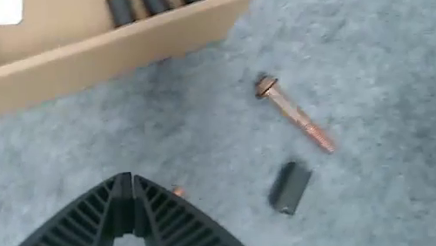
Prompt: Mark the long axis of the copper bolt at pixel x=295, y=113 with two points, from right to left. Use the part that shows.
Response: x=333, y=151 and x=258, y=78

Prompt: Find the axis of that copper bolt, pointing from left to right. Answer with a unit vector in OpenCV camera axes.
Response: (0.71, 0.70, 0.11)

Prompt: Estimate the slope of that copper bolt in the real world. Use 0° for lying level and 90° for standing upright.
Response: 5 degrees

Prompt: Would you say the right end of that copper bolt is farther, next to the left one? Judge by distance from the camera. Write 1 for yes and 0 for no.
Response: 1

